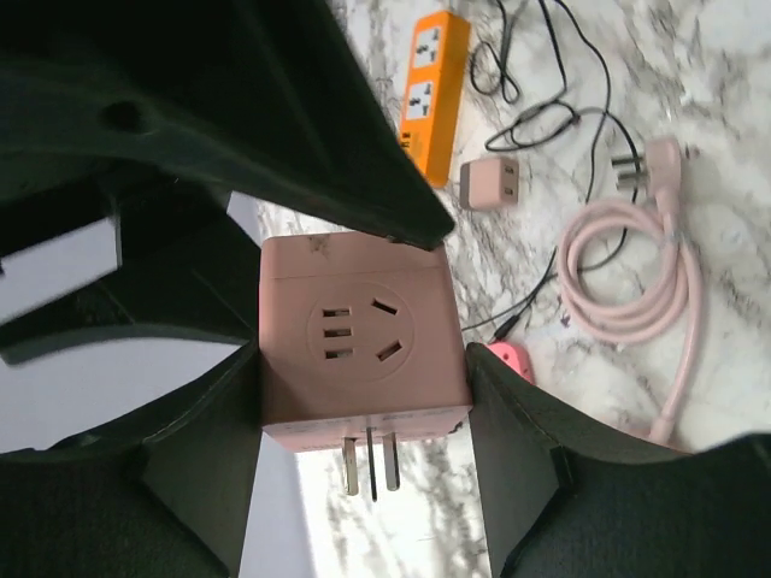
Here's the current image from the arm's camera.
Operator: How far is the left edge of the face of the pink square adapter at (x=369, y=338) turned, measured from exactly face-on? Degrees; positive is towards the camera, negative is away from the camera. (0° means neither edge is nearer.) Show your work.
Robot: Normal (right, down, forward): x=0.01, y=-0.40, z=-0.92
Result: -2
